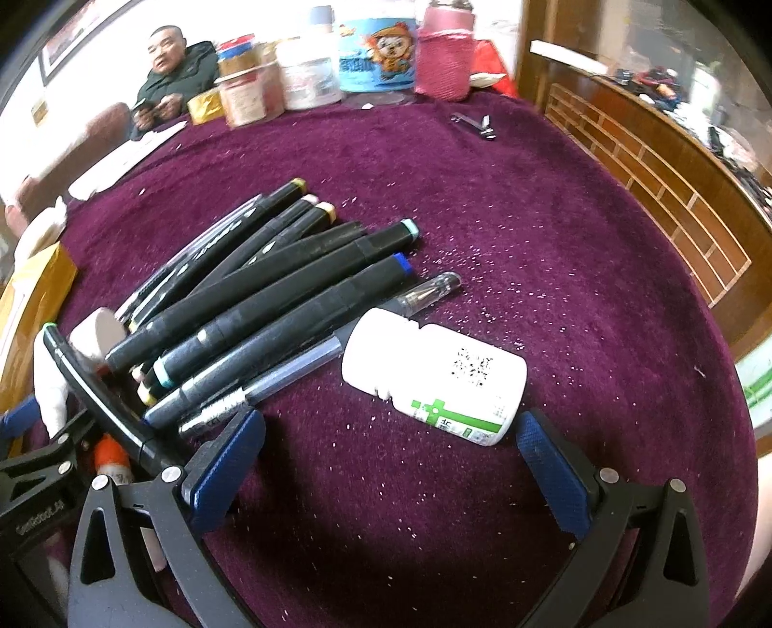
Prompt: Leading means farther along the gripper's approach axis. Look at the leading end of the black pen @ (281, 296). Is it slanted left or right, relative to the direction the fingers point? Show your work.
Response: Ends: right (416, 225); left (156, 378)
Axis, left to right (right, down, forward): [0.77, -0.50, 0.40]
Fingers: [0.00, -0.21, 0.98]
Result: right

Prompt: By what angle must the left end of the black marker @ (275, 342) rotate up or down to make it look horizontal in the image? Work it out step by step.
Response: Ends: left (147, 426); right (409, 264)
Result: turn it 32 deg up

